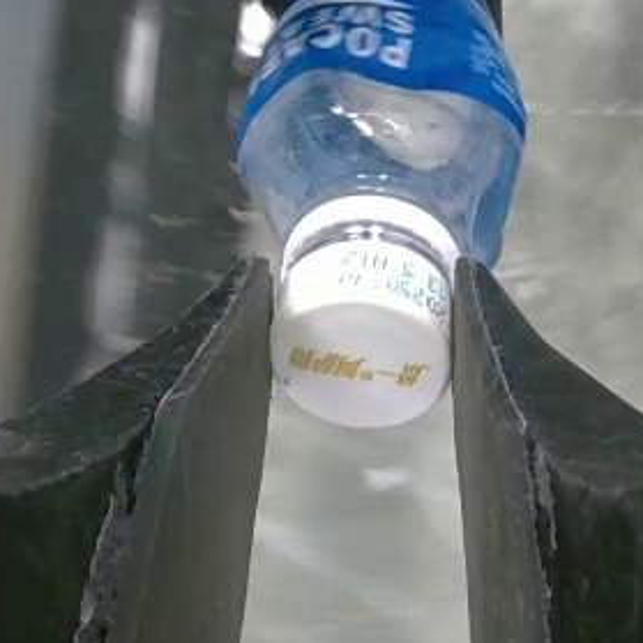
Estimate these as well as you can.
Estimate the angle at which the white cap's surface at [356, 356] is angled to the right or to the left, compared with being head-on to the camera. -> to the left by 4°
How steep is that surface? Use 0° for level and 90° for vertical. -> 45°
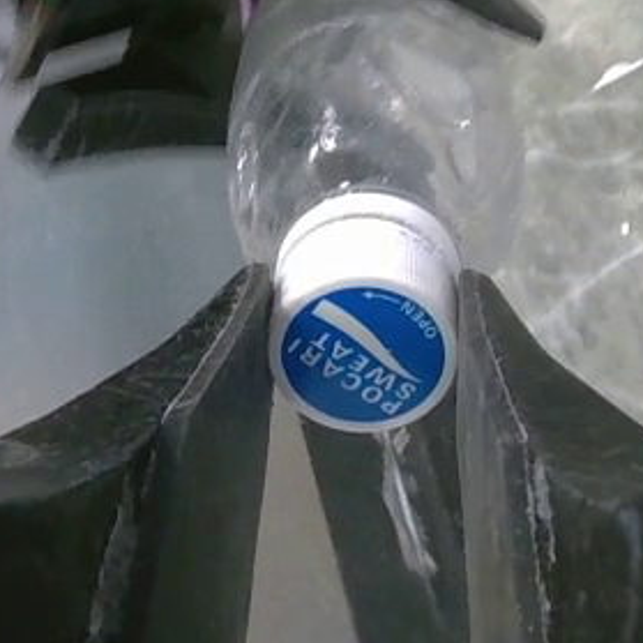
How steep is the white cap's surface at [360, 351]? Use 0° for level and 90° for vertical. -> 45°
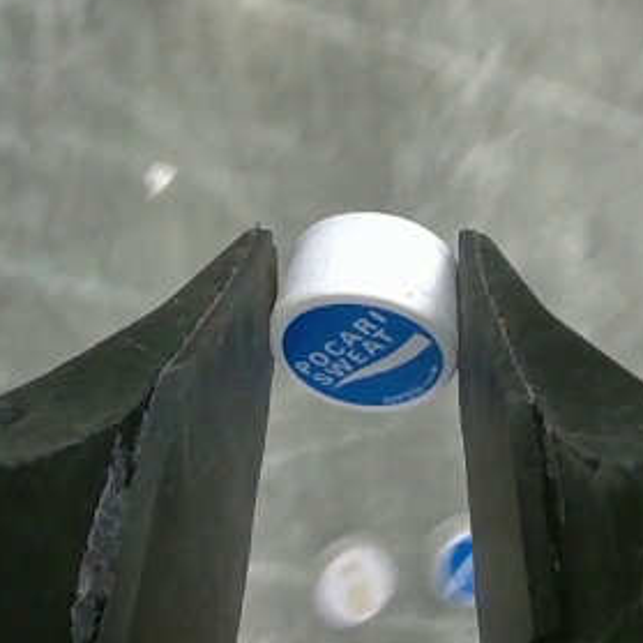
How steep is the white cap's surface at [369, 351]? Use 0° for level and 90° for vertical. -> 52°
